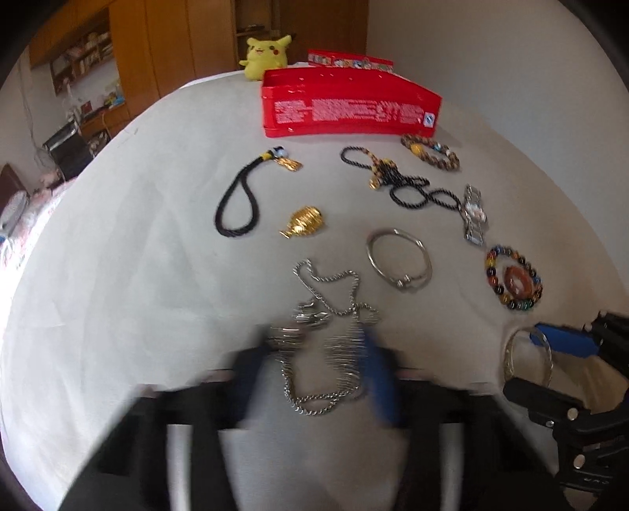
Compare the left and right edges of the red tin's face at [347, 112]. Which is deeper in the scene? The right edge
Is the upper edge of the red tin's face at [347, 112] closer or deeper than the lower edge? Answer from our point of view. Closer
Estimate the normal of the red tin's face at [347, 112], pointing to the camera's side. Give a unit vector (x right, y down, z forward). x=0.17, y=0.75, z=-0.64
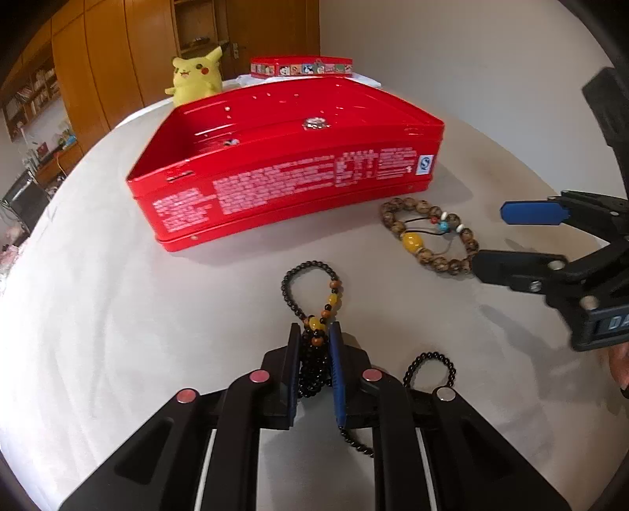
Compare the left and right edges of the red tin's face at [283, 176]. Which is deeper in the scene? The right edge
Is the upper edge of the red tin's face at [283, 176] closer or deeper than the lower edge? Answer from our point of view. Closer
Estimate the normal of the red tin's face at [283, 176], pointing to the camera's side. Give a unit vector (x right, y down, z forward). x=0.32, y=0.71, z=-0.63
